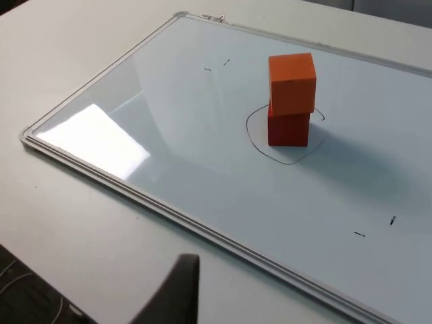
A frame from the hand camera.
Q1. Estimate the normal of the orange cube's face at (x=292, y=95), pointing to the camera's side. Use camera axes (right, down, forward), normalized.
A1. [-0.09, 0.68, -0.73]

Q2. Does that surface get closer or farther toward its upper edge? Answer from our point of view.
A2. closer

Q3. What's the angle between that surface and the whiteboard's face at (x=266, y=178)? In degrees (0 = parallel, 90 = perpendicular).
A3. 85 degrees

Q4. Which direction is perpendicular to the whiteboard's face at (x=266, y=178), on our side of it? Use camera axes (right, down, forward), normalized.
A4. [-0.11, -0.68, -0.73]

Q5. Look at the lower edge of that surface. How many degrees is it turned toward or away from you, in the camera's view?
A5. toward me by 40 degrees

